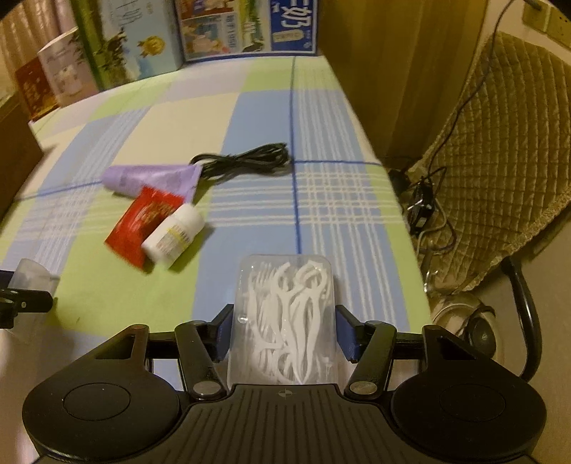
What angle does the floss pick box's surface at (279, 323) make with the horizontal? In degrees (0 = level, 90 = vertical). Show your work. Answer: Normal (right, down, forward): [-0.05, -0.59, -0.81]
Up: [-0.01, -0.57, -0.82]
Result: 3°.
